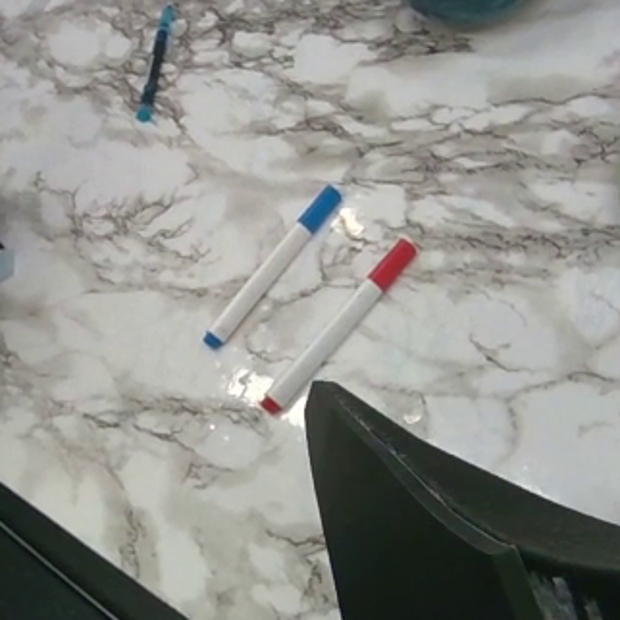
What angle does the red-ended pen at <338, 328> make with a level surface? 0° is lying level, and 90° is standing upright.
1 deg

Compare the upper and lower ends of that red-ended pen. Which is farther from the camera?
upper

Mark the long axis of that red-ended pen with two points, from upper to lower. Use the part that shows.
<412, 243> and <267, 411>

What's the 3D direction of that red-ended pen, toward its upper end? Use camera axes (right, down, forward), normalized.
x=0.64, y=-0.75, z=0.14

